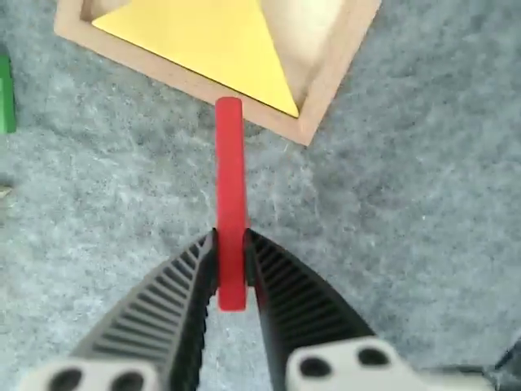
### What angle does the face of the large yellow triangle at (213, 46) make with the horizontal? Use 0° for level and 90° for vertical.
0 deg

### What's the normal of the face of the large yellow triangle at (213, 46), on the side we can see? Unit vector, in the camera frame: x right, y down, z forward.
(-0.04, 0.36, -0.93)

